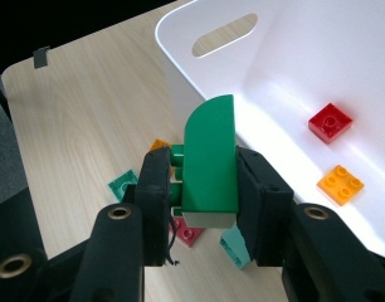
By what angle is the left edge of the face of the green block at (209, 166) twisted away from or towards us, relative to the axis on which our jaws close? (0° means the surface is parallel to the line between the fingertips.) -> Away from us by 5°
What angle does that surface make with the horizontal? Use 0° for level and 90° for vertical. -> 5°
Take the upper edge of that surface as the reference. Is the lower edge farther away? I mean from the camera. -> Nope
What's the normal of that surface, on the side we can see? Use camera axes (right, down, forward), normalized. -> x=-0.04, y=-0.45, z=-0.89
